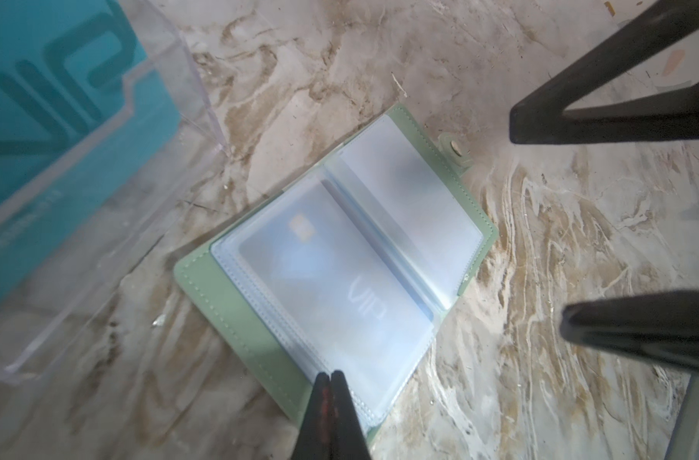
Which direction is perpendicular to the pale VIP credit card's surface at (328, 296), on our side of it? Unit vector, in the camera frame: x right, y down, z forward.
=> [0.41, -0.27, -0.87]
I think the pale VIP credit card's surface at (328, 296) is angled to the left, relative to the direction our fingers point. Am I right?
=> No.
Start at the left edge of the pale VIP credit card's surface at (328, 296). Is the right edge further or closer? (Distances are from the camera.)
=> Further.
